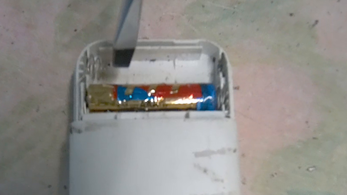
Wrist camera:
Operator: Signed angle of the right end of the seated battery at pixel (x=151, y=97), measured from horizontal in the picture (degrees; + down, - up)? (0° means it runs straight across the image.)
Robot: 0
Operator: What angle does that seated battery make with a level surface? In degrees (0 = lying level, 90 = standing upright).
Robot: 7°
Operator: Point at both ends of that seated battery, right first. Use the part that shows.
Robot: (x=216, y=97) and (x=85, y=98)
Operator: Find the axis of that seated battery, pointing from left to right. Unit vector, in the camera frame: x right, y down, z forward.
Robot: (1.00, 0.00, 0.06)
